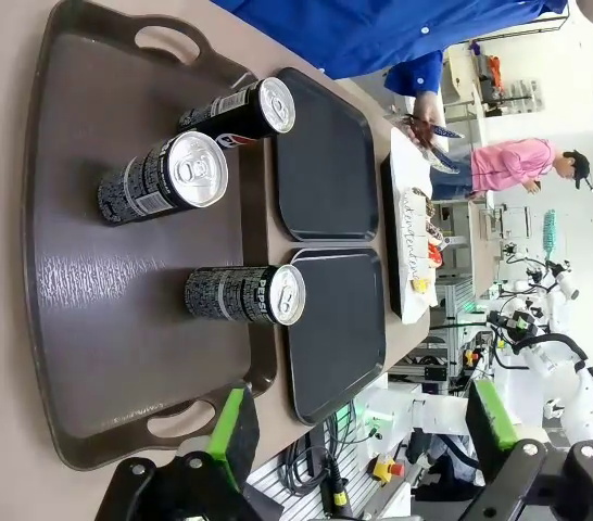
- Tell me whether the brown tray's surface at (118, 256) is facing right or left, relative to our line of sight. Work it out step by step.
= Normal (right, down, forward): x=0.82, y=-0.05, z=-0.56
Result: right
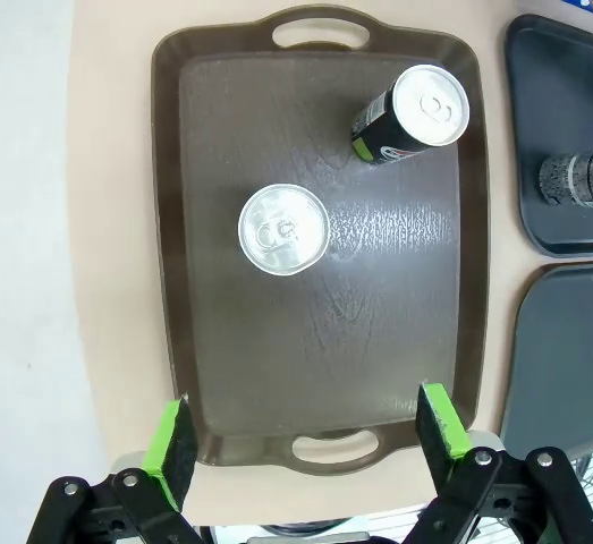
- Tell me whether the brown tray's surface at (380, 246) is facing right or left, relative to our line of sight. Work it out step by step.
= Normal (right, down, forward): x=0.10, y=0.16, z=-0.98
Result: right
